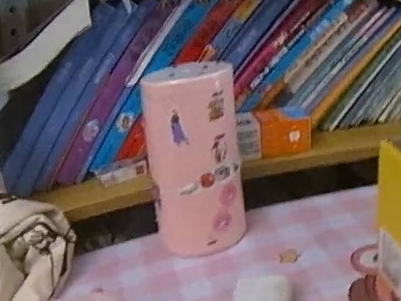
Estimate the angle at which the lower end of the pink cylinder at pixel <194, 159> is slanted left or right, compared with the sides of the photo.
Right by 5 degrees.
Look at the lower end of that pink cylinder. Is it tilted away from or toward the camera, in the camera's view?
Away.
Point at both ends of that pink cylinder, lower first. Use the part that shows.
<206, 254> and <187, 63>
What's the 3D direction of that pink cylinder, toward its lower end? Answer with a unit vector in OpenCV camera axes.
[0.12, 0.95, 0.29]
